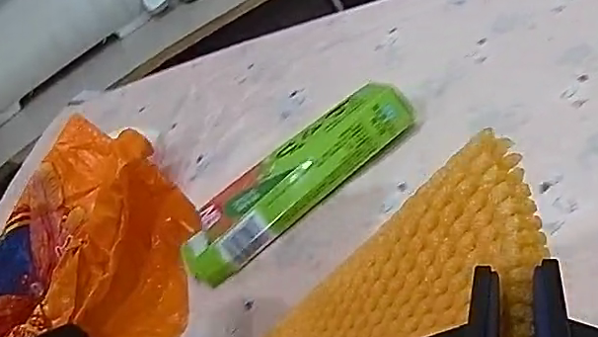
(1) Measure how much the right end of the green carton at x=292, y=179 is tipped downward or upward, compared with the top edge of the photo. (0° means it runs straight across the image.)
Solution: 39 degrees up
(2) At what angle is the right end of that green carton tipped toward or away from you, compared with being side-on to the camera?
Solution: 2 degrees away
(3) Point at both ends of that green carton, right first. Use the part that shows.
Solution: x=402, y=92 and x=185, y=268
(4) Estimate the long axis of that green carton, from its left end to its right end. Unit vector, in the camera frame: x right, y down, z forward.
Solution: x=0.79, y=-0.62, z=0.05
